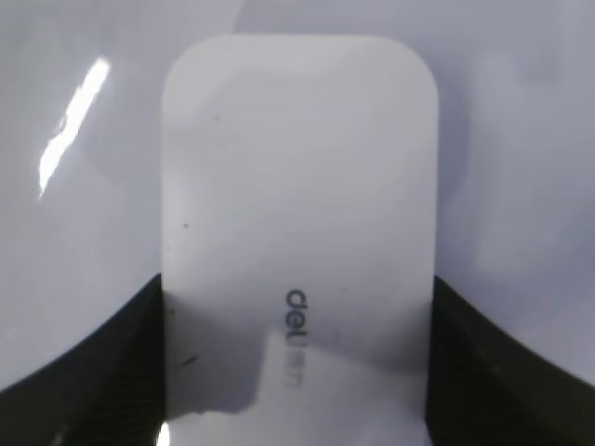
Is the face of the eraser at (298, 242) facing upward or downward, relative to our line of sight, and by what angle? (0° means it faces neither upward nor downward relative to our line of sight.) 8 deg downward.
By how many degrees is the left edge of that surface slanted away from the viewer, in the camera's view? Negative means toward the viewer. 0
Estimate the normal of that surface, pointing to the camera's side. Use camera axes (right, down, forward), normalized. [0.00, 0.10, -1.00]
